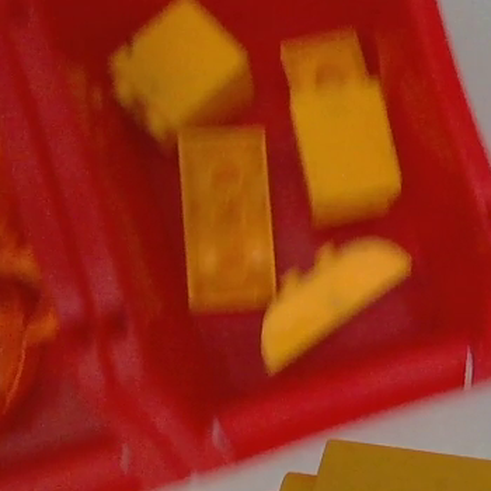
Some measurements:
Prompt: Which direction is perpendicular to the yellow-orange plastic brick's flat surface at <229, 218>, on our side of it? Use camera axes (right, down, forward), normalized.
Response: [-0.10, -0.18, -0.98]

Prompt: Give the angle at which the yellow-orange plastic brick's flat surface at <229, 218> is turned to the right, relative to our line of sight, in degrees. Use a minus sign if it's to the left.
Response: -8

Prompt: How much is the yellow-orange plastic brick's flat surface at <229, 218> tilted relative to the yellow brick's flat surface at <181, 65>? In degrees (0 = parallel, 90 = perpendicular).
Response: 2 degrees

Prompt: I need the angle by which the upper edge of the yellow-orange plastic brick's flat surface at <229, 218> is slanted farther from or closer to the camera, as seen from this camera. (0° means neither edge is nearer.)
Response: farther by 13 degrees

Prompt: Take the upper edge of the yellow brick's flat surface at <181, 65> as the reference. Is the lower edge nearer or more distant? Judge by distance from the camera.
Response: nearer

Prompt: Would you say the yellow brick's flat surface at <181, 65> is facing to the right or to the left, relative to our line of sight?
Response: left

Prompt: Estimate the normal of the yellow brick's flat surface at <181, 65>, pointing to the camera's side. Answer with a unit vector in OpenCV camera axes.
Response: [-0.11, -0.14, -0.98]

